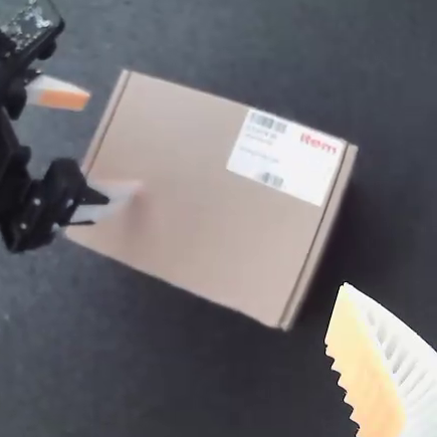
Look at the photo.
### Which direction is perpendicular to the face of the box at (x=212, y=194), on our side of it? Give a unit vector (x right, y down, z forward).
x=-0.24, y=-0.13, z=-0.96

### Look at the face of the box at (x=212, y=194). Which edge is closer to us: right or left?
right

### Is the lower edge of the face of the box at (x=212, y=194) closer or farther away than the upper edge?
closer

